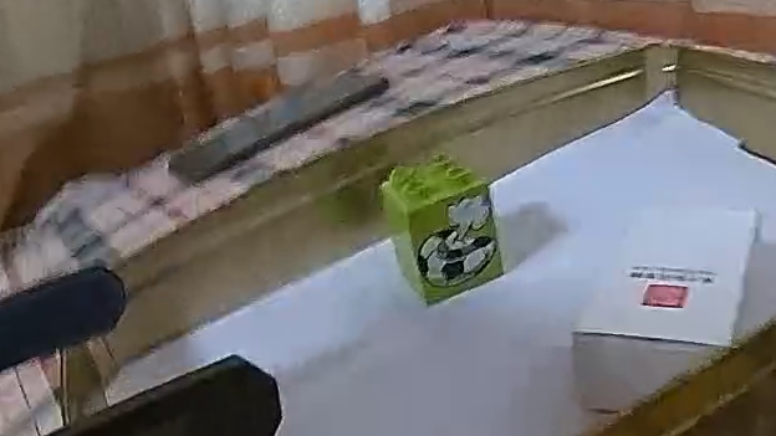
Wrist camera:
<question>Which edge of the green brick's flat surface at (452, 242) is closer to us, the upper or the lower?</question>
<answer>the upper edge</answer>
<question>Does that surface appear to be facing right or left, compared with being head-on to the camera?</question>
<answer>right</answer>
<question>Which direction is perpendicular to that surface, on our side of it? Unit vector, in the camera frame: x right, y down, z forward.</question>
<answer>(0.29, 0.32, -0.90)</answer>
